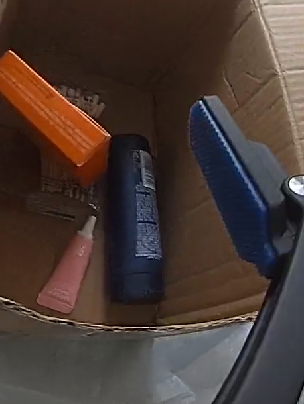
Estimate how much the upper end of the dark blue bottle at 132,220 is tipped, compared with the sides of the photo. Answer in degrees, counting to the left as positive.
5
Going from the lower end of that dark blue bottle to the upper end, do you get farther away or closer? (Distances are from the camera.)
farther away
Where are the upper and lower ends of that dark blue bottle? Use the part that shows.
124,134 and 138,305
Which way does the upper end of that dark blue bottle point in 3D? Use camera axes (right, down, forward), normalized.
x=-0.12, y=-0.93, z=0.34
